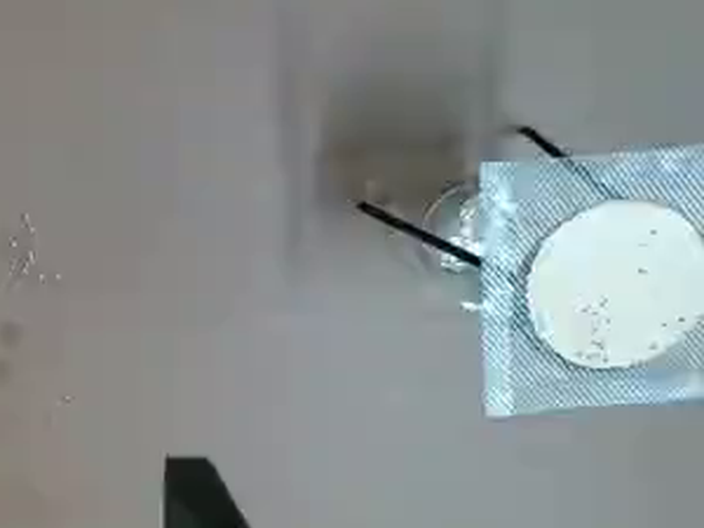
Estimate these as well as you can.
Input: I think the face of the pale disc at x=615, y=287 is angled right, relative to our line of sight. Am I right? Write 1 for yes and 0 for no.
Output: 1
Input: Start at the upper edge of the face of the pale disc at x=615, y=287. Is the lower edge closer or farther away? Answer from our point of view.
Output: farther away
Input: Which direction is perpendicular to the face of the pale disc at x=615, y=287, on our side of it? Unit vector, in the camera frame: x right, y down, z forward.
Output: (0.38, 0.32, -0.87)
